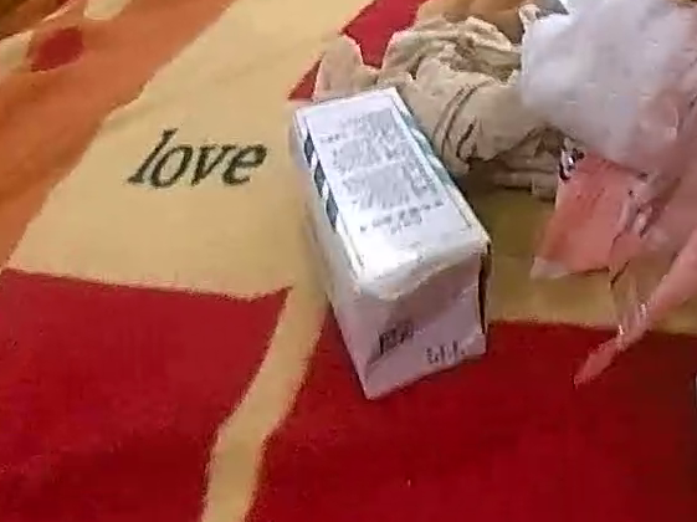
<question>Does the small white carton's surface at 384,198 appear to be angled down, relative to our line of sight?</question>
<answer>No</answer>
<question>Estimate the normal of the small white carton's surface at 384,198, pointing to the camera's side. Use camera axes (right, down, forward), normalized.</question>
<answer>(-0.16, -0.77, -0.62)</answer>
